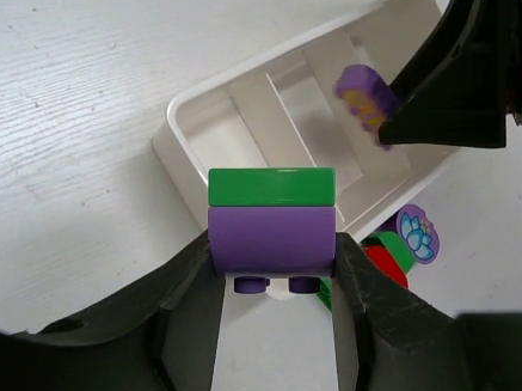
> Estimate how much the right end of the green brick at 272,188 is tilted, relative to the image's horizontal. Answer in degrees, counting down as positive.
-1
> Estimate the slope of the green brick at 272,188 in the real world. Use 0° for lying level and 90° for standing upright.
32°.
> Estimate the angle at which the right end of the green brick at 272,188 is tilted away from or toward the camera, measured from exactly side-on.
Toward the camera by 4°.
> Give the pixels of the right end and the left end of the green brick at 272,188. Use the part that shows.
335,187 and 209,188
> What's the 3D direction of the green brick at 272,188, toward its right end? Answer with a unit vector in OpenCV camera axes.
(1.00, -0.01, -0.09)
